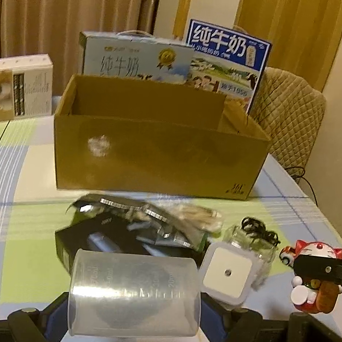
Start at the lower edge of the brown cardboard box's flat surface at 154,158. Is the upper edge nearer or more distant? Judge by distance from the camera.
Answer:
Nearer
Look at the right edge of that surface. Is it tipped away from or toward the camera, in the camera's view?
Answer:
Away
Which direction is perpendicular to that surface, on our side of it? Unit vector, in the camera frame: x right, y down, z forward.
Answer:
(0.18, 0.59, -0.78)
